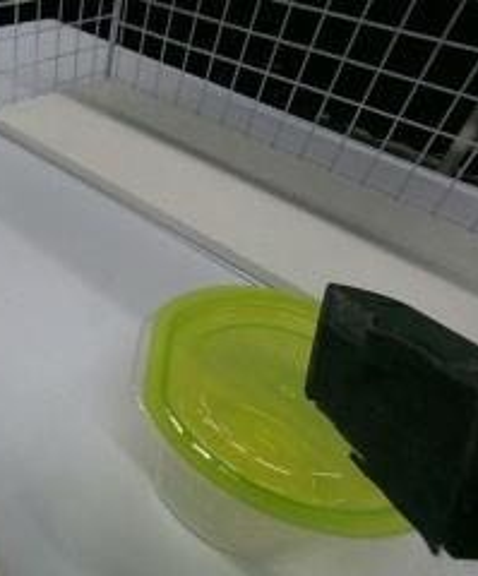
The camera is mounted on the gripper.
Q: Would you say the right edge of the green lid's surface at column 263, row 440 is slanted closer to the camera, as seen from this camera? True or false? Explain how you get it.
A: Normal (right, down, forward): [0.25, -0.83, -0.50]
Result: False
